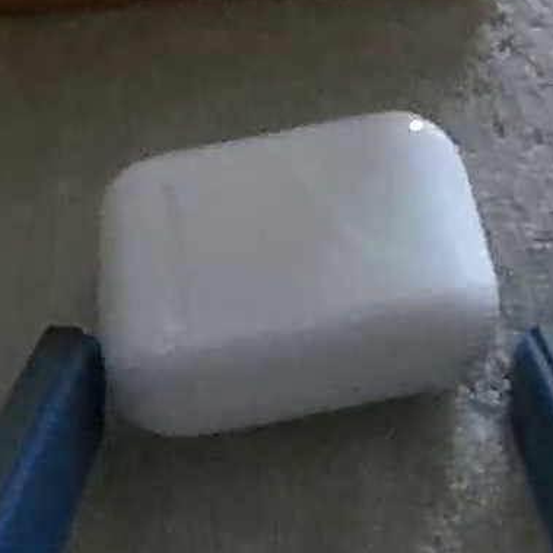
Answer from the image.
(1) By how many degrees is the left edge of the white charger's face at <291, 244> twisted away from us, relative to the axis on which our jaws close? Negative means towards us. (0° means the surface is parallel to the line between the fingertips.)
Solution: 9
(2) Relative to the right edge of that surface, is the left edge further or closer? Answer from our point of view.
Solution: Further
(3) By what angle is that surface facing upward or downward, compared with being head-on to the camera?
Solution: Up by 30°
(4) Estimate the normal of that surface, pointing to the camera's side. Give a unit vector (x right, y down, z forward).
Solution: (-0.17, -0.46, -0.87)
